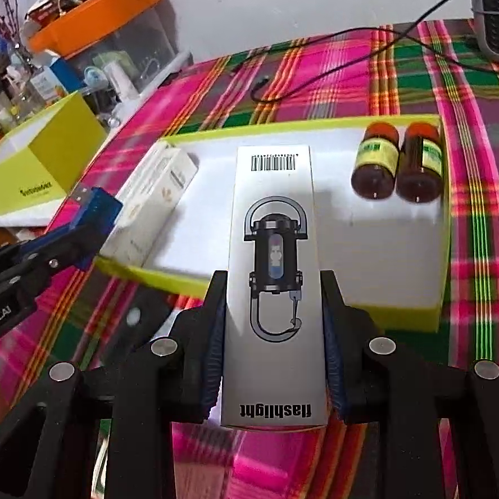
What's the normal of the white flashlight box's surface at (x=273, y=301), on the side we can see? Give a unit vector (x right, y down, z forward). x=-0.11, y=-0.44, z=-0.89
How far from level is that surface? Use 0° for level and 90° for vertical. 20 degrees
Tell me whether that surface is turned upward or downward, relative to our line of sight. upward
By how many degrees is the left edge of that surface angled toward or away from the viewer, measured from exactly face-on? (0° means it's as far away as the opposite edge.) away from the viewer by 3 degrees
